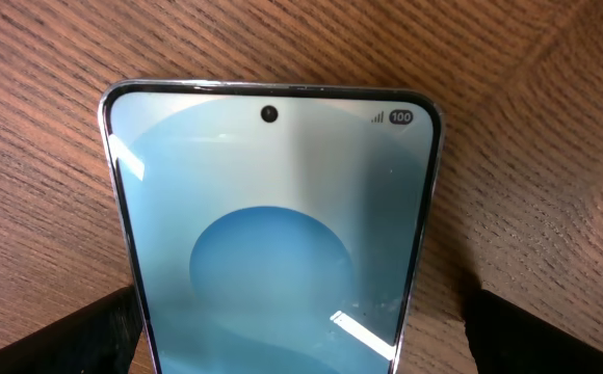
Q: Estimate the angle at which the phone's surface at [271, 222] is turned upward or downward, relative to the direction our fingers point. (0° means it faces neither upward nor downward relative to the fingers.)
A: Up by 3 deg
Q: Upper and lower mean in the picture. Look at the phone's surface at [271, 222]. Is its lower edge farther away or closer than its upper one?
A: Farther away
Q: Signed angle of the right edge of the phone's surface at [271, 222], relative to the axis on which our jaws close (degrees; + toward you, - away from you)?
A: 0
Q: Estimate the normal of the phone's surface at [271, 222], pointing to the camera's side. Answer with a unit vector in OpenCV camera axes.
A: x=-0.03, y=0.39, z=-0.92
